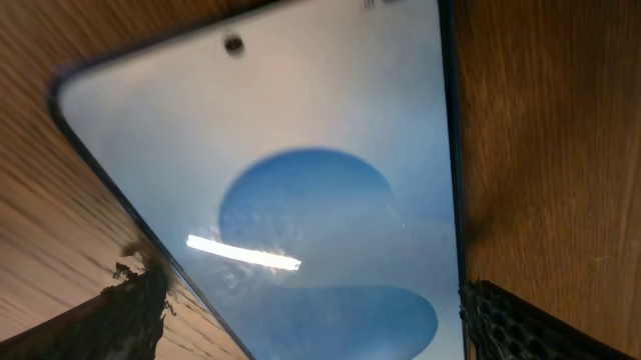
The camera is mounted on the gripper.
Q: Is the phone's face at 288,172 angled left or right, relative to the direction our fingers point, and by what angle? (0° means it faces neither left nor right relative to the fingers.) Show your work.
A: Normal (right, down, forward): [0.09, 0.51, -0.86]
Fingers: [0.01, -0.44, 0.90]
Result: 5 degrees right.
